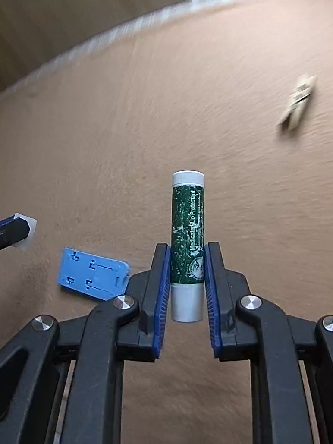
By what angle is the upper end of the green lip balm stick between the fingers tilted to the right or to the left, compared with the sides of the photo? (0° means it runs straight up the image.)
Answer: right by 1 degree
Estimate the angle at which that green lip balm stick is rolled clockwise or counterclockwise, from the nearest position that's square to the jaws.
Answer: CW by 2 degrees
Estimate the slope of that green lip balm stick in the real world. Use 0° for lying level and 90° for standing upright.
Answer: 3 degrees
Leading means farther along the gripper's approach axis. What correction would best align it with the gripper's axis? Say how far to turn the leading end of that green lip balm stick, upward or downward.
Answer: turn it down by 54 degrees
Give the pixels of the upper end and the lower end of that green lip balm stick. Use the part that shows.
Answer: [189, 170] and [186, 323]
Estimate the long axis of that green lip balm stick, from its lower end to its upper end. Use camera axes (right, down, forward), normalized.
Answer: (0.04, -0.98, 0.21)
